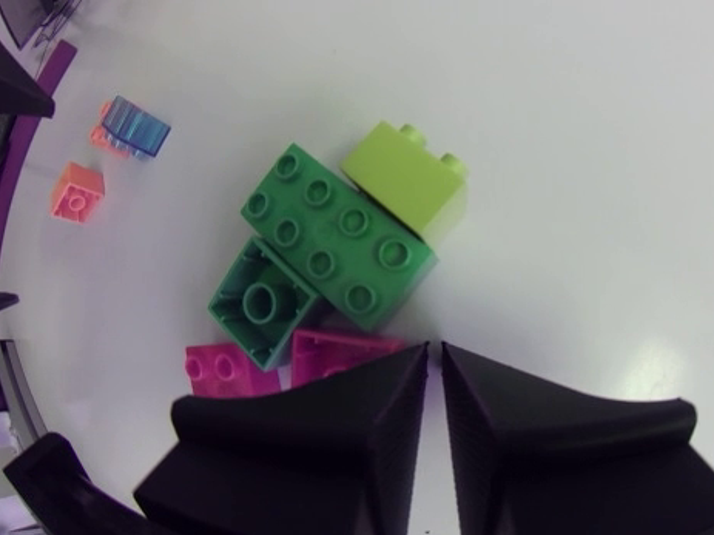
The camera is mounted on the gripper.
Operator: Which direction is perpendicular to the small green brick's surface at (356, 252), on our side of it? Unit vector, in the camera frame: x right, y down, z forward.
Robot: [-0.30, -0.12, -0.95]
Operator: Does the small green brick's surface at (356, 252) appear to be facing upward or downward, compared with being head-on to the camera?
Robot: up
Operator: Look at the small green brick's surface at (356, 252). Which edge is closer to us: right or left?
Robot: right
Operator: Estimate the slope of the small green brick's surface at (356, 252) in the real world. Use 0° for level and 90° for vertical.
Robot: 1 degree
